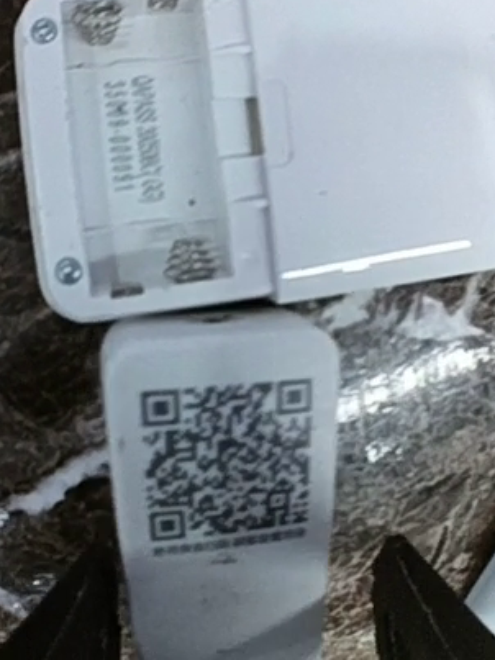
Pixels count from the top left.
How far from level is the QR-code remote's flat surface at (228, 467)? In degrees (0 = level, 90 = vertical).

1 degree

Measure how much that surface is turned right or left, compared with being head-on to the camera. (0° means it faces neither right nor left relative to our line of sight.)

12 degrees right

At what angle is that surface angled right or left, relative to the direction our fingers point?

13 degrees right

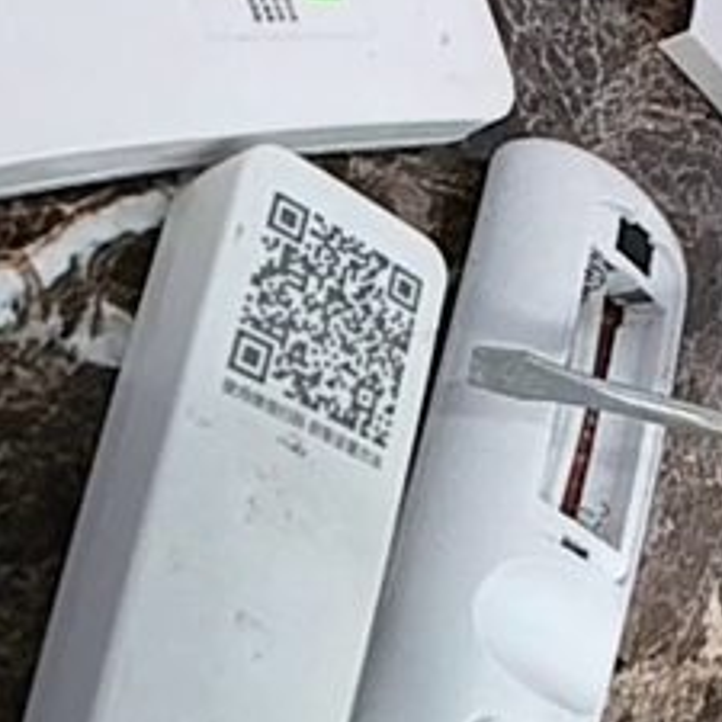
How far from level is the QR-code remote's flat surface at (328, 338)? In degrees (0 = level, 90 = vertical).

0 degrees

